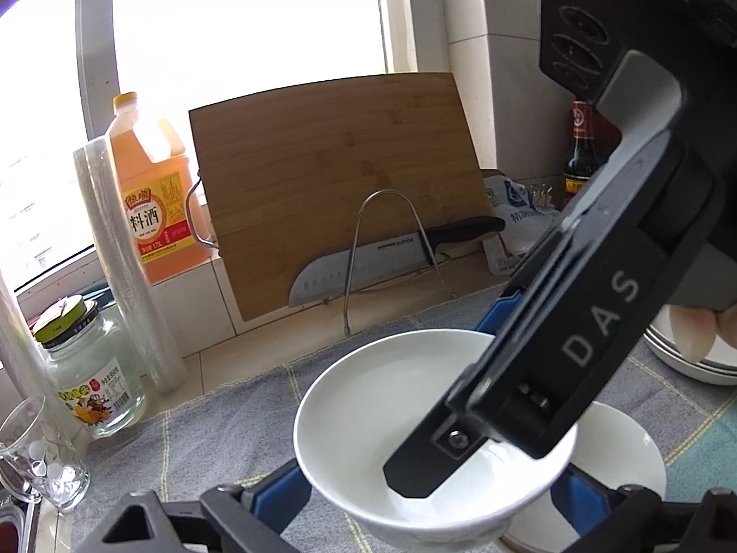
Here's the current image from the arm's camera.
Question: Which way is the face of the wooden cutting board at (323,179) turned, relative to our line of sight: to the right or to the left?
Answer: to the right

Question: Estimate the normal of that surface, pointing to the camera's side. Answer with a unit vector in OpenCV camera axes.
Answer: [0.37, -0.02, -0.93]

